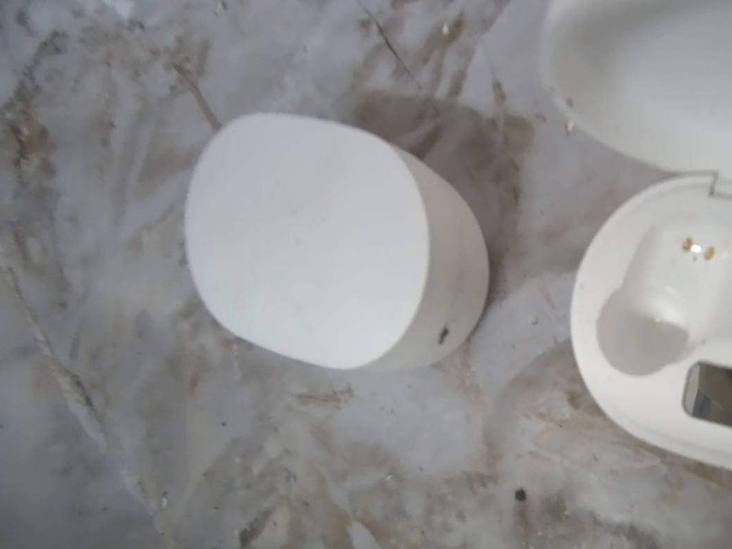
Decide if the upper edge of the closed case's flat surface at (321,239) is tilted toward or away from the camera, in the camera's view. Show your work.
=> Normal (right, down, forward): [-0.69, -0.13, -0.71]
Result: away from the camera
